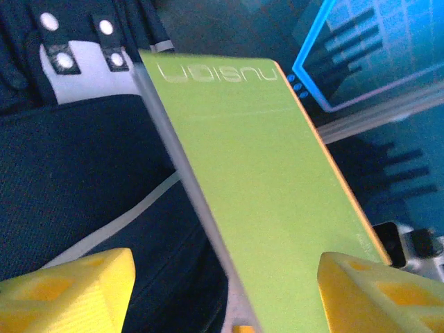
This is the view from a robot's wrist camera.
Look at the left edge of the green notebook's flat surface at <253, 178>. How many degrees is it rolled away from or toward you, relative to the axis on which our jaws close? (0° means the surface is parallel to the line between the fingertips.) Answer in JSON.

{"direction": "toward", "degrees": 25}

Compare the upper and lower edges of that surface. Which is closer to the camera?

The lower edge

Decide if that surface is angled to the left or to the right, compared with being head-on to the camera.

Right

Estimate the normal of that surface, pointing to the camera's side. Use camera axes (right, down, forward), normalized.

(0.41, -0.40, -0.82)

